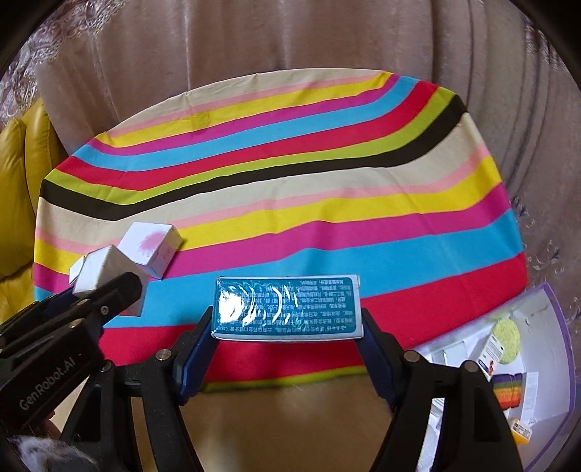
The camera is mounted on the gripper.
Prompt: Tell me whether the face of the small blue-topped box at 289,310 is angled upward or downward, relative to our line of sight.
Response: upward

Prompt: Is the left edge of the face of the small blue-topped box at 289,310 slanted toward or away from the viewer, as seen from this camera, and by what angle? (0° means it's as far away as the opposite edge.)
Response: toward the viewer by 1 degree

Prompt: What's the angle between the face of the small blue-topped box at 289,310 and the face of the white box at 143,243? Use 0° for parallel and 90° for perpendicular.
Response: 13 degrees

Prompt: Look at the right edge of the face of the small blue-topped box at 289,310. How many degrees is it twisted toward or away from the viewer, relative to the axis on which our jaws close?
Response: 0 degrees

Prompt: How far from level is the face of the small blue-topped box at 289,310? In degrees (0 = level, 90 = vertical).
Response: 15 degrees

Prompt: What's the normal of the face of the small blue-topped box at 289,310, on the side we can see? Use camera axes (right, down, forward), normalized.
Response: x=0.01, y=-0.49, z=-0.87

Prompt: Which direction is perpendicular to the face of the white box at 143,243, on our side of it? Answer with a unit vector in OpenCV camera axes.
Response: x=-0.10, y=-0.65, z=-0.75

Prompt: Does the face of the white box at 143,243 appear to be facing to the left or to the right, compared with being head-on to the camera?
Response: to the left

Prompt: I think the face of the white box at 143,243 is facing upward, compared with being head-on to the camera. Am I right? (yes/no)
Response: yes

